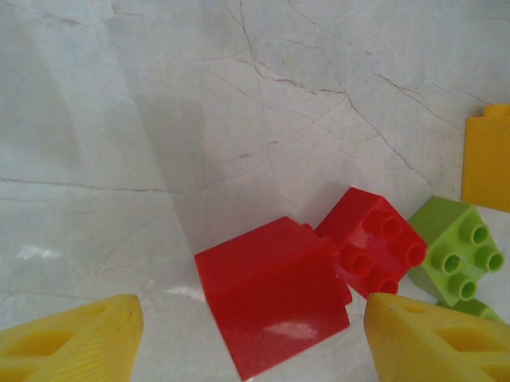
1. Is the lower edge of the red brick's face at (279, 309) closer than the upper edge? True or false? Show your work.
Normal (right, down, forward): [0.25, 0.14, -0.96]
Result: false
